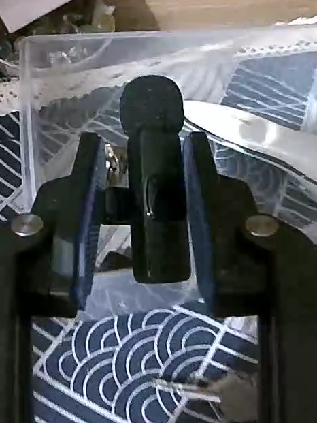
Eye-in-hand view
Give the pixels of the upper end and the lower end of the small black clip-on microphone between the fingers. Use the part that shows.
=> (147, 75) and (164, 284)
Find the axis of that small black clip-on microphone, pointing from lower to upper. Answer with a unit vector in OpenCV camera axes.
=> [-0.08, -0.99, 0.12]
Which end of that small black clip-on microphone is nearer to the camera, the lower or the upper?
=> The lower end.
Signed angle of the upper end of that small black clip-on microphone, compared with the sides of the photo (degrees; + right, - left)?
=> -5
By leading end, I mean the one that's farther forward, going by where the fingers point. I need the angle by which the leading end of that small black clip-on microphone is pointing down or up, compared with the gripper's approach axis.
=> 45 deg up.
